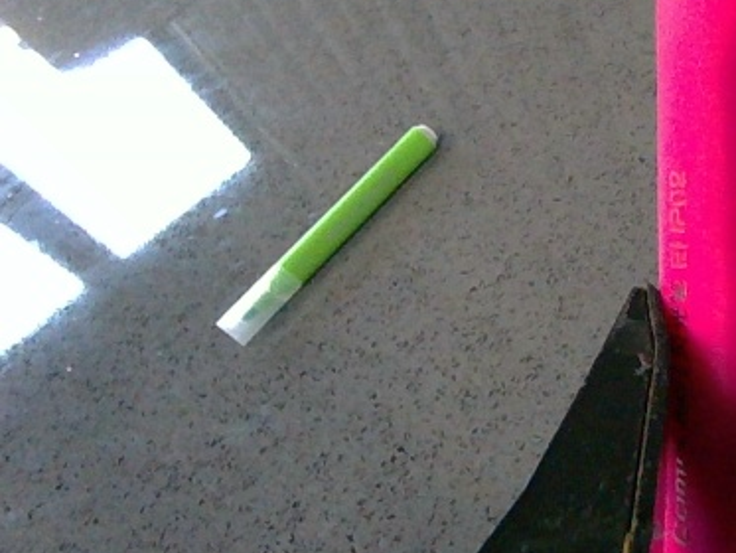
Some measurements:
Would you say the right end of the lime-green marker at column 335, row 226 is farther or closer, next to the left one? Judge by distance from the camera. farther
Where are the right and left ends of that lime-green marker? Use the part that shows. column 432, row 130 and column 228, row 333
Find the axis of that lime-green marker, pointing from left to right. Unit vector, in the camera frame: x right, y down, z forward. x=0.67, y=-0.73, z=0.14
